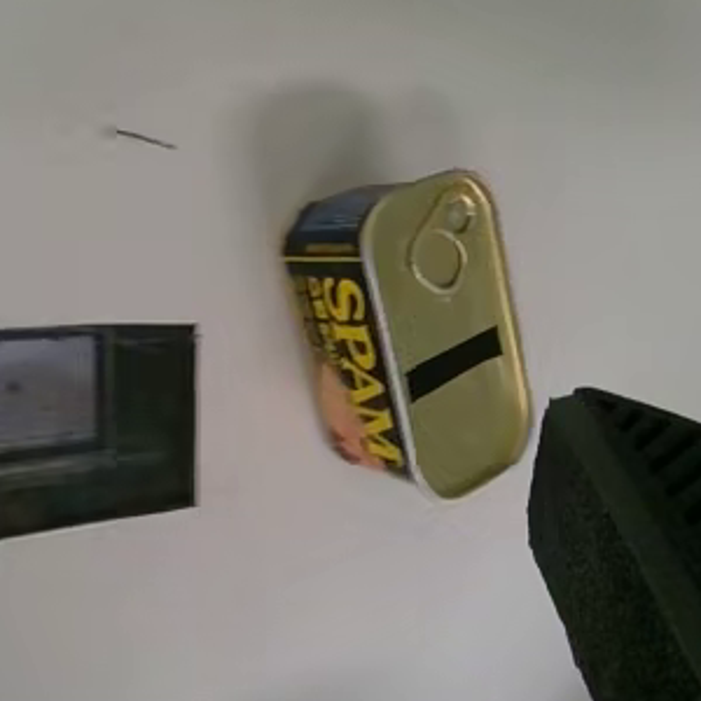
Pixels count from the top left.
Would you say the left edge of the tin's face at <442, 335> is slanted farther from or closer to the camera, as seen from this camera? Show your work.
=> Normal (right, down, forward): [0.51, 0.11, -0.85]
Result: Closer.
